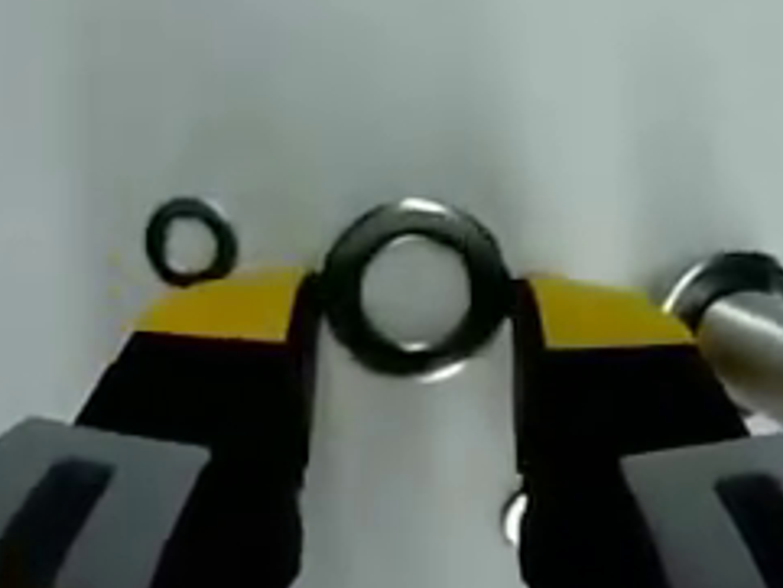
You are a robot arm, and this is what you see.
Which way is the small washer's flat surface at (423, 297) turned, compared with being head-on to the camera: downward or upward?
down

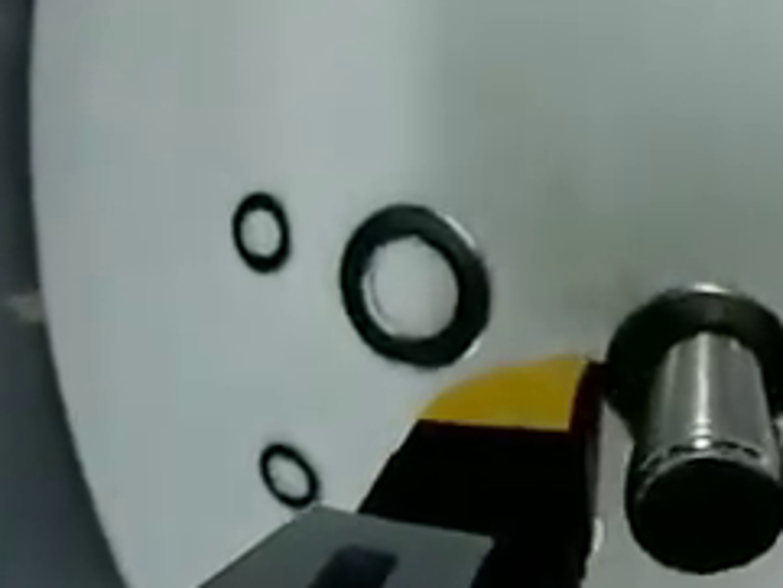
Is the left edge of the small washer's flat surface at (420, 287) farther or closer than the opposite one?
farther

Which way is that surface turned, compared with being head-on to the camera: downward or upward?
down

